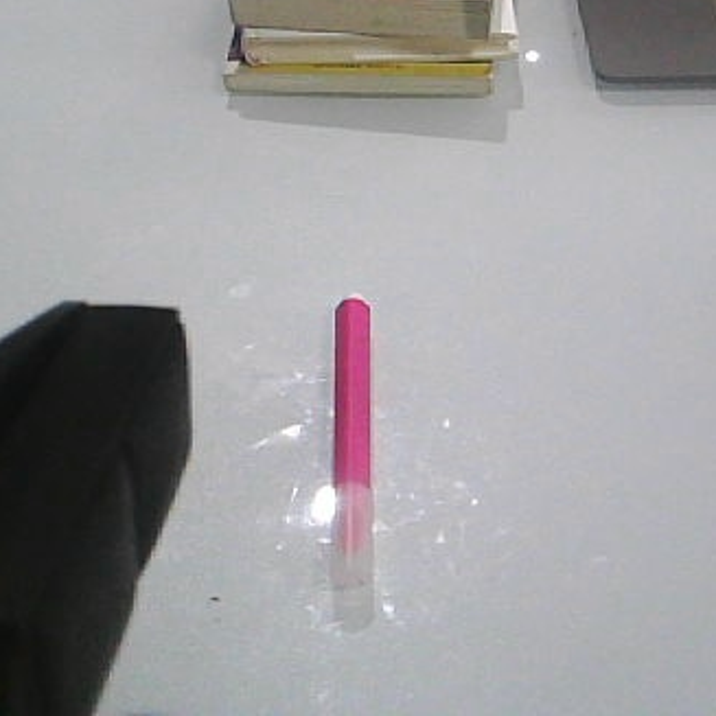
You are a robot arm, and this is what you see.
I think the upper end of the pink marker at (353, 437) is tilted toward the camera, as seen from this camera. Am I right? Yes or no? No
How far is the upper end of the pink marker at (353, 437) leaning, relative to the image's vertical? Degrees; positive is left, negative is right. 1
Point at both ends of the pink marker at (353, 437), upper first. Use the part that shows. (351, 299) and (355, 587)
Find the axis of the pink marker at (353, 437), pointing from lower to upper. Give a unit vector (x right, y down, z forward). x=-0.03, y=-0.88, z=0.47
